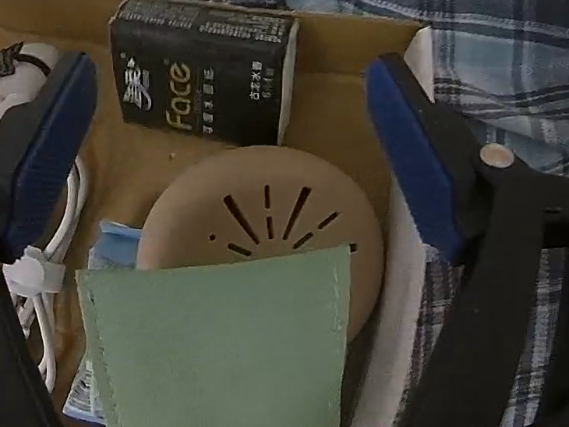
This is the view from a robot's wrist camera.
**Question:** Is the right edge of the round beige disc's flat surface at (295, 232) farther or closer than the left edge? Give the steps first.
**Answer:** Normal (right, down, forward): x=0.33, y=-0.14, z=-0.94
Result: farther

